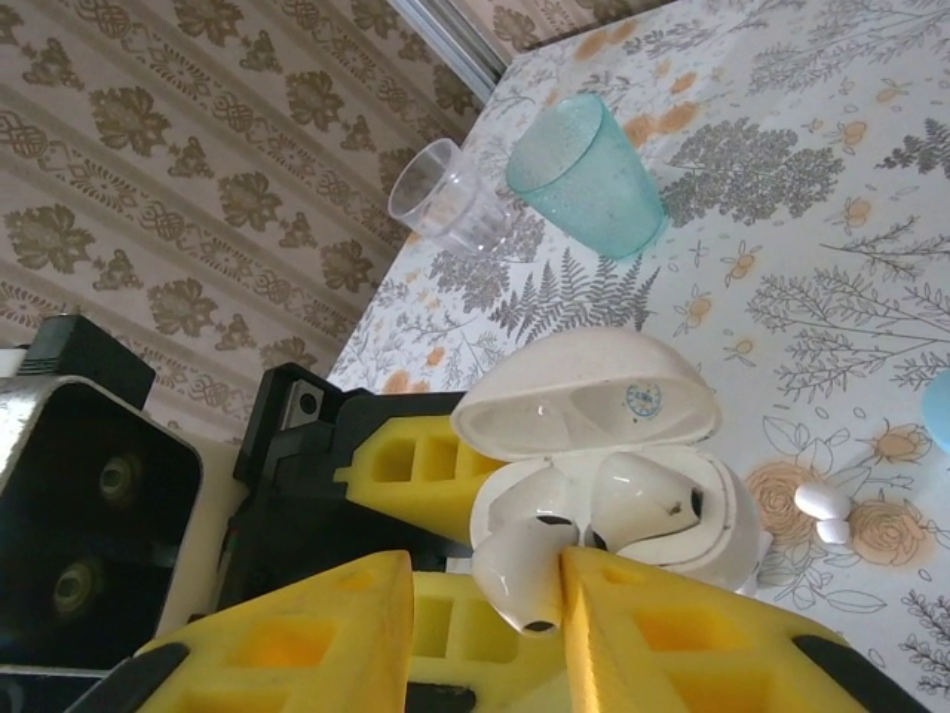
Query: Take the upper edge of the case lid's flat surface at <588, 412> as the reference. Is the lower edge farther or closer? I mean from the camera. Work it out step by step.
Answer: Normal (right, down, forward): [-0.29, 0.66, -0.70]
Result: farther
